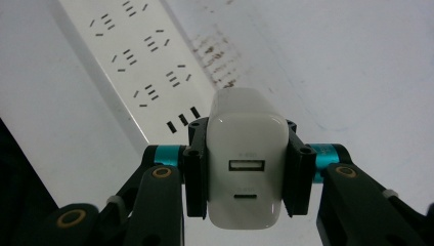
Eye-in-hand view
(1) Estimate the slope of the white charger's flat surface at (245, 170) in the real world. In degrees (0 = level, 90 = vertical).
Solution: 16 degrees
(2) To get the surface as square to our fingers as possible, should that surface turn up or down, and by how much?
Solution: turn it 2 degrees down
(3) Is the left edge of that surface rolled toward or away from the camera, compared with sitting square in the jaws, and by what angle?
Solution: 0 degrees
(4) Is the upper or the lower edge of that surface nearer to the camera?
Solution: upper
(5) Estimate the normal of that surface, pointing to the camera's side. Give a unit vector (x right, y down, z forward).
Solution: [0.01, 0.27, -0.96]
